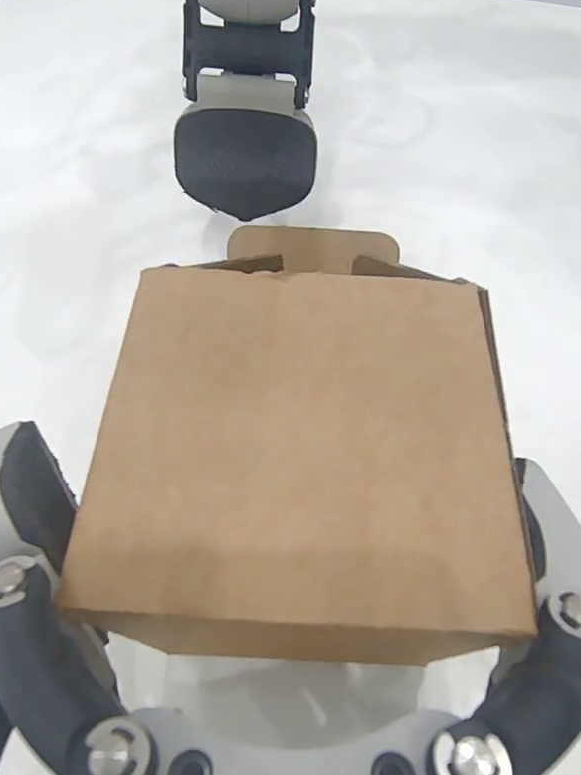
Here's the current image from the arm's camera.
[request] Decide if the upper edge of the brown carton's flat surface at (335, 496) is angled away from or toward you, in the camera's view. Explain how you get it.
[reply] Normal (right, down, forward): [0.00, -0.50, -0.87]
Result: Away from me.
